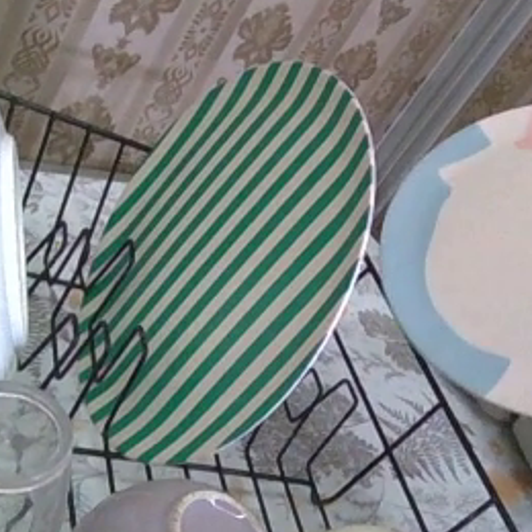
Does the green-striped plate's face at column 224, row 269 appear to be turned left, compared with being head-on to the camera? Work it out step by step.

Normal (right, down, forward): [-0.69, -0.38, -0.61]
Result: Yes.

